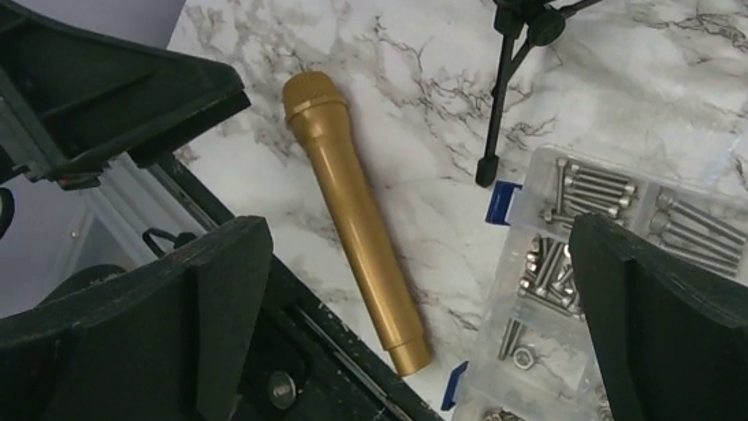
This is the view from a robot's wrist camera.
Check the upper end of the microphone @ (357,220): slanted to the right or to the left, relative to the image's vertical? left
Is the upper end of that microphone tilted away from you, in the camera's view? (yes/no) yes
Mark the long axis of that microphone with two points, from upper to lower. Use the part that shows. (304,72) and (413,372)
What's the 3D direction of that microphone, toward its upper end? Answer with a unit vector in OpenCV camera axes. [-0.35, -0.92, 0.18]
